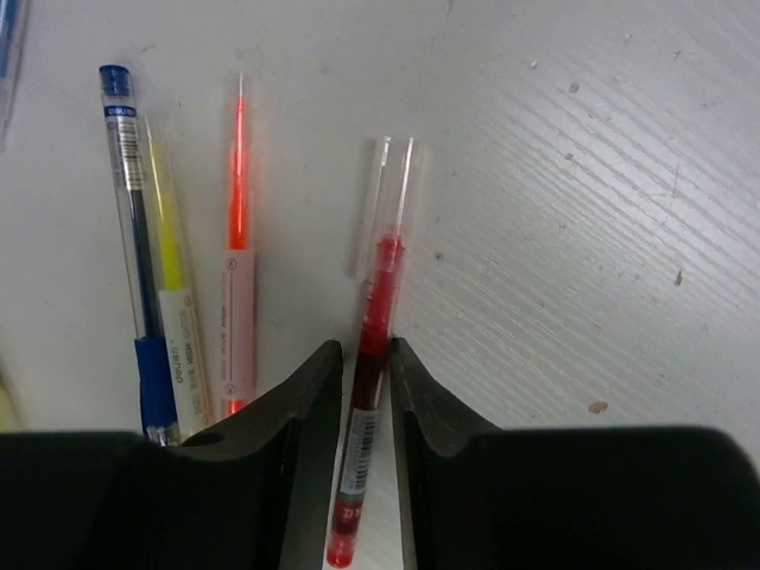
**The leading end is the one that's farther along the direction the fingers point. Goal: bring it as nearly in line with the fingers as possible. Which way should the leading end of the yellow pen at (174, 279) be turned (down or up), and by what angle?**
Turn it 44 degrees down

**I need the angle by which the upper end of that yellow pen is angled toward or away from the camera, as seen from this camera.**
0 degrees

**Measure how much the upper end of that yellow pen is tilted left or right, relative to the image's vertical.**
8 degrees left

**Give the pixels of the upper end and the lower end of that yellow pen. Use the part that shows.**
(152, 115) and (196, 436)

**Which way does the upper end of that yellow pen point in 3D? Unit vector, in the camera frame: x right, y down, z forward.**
(-0.11, -0.99, -0.06)

